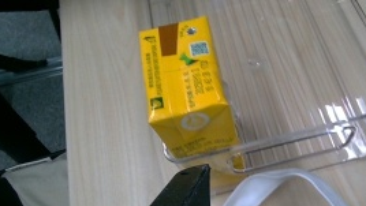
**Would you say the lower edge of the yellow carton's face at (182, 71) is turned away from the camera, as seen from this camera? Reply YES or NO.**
NO

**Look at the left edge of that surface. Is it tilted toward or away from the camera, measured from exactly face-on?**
Away.

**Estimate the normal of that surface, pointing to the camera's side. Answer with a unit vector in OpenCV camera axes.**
x=-0.29, y=-0.56, z=-0.78

